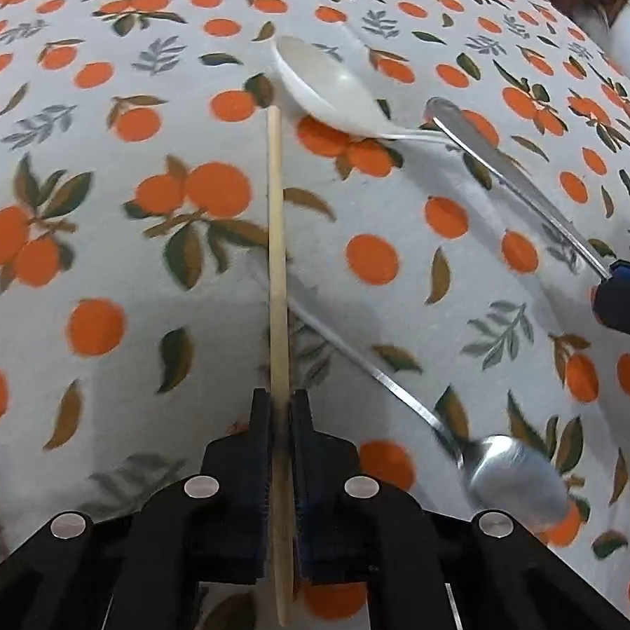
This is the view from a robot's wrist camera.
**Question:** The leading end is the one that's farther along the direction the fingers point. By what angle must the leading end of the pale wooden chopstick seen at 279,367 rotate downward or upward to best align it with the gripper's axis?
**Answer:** turn it 52° downward

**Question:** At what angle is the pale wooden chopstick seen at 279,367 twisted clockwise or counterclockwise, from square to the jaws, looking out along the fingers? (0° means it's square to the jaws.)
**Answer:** 2° counterclockwise

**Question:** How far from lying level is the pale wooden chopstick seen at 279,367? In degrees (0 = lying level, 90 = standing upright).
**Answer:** 0°

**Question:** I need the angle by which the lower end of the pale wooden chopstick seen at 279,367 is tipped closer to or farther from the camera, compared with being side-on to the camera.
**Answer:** 20° closer to the camera

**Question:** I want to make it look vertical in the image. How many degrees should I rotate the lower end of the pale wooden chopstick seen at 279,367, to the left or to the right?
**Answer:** turn it 1° to the left

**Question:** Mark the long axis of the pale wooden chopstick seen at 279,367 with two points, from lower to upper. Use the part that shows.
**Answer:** 285,626 and 274,105

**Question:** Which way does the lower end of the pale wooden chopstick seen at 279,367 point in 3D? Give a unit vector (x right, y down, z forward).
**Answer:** x=0.05, y=0.94, z=-0.35

